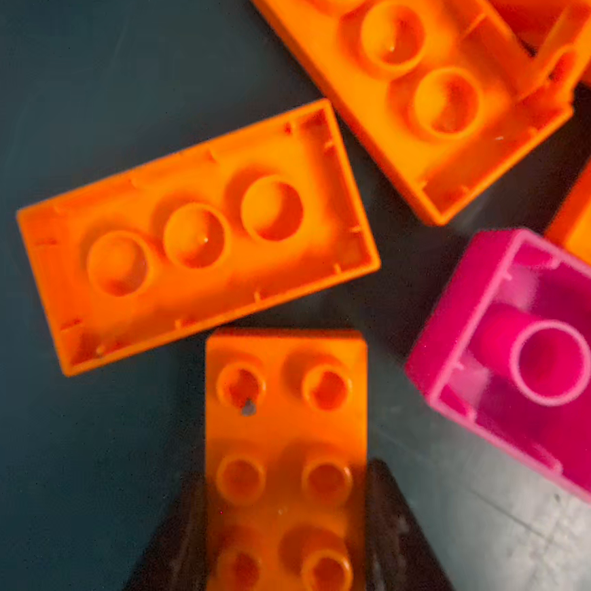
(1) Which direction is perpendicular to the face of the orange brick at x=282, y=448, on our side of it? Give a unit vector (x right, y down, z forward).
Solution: [0.05, 0.08, -1.00]
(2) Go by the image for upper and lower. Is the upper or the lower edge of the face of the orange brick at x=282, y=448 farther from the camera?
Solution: the lower edge
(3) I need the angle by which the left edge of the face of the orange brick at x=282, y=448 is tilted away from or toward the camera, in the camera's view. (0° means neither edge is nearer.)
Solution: toward the camera by 1 degree
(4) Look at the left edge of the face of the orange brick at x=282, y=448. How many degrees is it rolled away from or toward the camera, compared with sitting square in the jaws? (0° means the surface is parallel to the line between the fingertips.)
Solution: 0 degrees
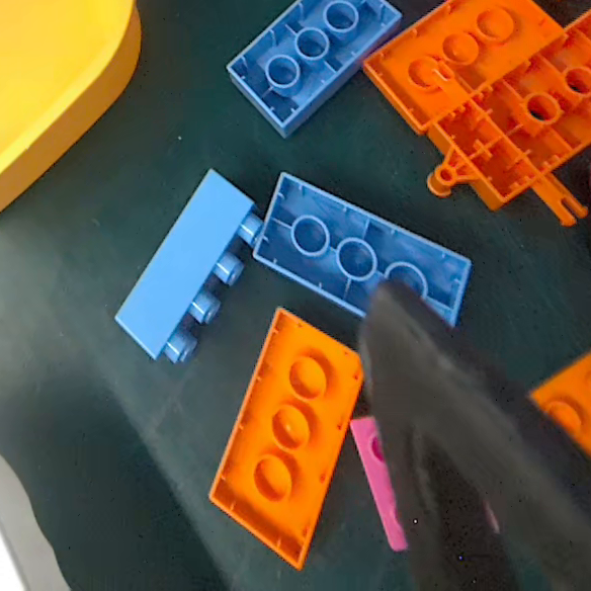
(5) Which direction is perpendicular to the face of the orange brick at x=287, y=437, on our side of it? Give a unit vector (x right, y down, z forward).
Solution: [-0.03, -0.04, -1.00]
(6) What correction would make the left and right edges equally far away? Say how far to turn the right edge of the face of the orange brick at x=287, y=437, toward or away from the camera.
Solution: turn it away from the camera by 3 degrees
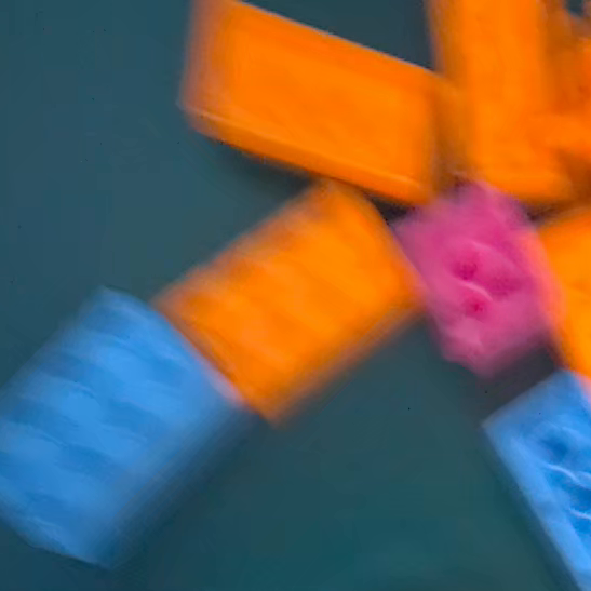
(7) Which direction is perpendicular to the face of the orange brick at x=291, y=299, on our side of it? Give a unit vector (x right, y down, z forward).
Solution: [-0.14, -0.39, -0.91]
